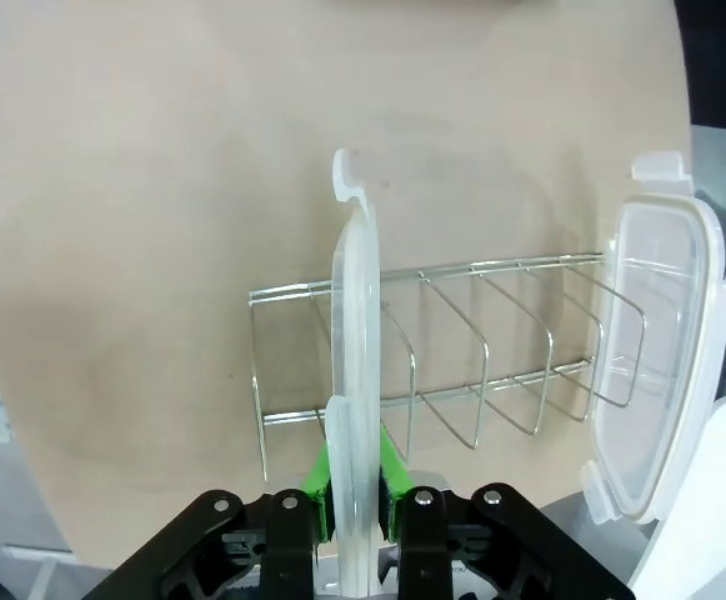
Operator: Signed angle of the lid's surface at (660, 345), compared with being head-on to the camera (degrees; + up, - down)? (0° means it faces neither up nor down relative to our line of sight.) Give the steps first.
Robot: Normal (right, down, forward): [-0.99, 0.01, 0.13]
Result: -2
